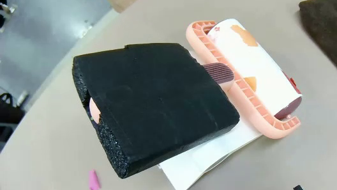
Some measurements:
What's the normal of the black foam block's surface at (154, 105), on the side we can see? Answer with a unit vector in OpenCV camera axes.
x=0.31, y=-0.57, z=-0.76
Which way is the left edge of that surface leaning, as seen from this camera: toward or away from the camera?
toward the camera
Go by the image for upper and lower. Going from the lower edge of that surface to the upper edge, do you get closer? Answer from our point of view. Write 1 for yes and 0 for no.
0
